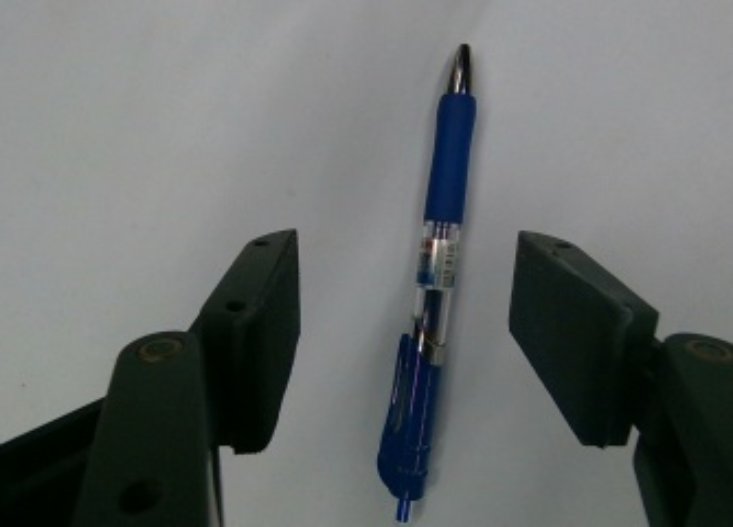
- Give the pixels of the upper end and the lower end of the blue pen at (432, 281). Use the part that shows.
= (467, 45) and (396, 521)
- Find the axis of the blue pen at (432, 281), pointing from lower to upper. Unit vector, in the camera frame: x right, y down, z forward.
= (0.14, -0.99, -0.04)
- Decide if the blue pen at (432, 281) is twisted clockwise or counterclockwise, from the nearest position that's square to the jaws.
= Clockwise
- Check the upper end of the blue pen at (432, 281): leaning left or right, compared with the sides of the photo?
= Right
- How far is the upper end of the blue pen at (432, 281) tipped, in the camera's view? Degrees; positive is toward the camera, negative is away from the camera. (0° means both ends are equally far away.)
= 4
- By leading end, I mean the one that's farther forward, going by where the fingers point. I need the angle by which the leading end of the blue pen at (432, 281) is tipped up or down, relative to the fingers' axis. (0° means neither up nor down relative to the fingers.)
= Up by 75°
